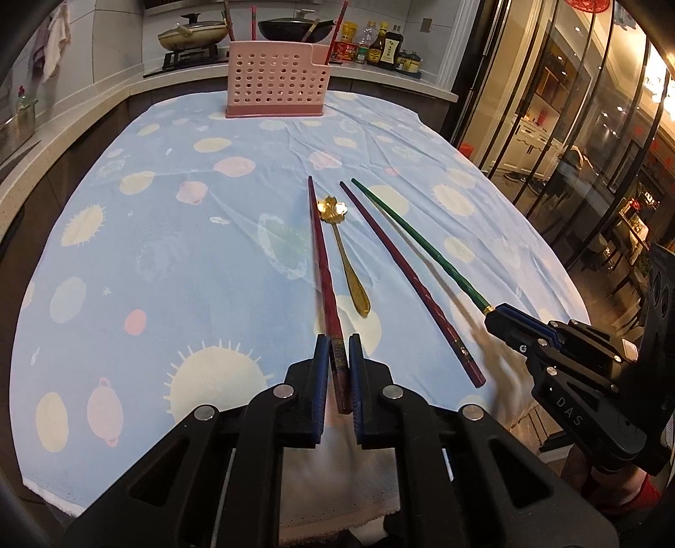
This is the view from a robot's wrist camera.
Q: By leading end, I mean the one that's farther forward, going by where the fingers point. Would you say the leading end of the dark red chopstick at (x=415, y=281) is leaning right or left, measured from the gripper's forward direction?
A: left
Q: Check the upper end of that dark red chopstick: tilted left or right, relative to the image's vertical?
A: left
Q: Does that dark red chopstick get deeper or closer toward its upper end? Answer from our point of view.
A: deeper
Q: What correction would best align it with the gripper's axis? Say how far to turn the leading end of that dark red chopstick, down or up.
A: turn it 39° down
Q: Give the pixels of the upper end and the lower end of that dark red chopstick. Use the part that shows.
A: (x=340, y=182) and (x=482, y=385)
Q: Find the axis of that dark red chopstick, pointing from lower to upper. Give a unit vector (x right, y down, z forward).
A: [-0.41, -0.75, 0.53]
